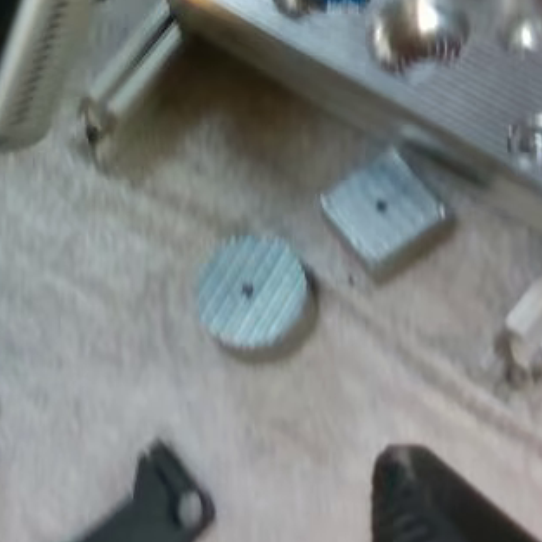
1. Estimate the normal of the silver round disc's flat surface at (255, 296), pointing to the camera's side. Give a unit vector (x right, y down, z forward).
[-0.22, -0.35, -0.91]
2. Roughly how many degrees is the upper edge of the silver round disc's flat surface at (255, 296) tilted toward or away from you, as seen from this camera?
Away from me by 20 degrees
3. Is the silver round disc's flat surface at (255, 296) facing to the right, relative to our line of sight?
Nope
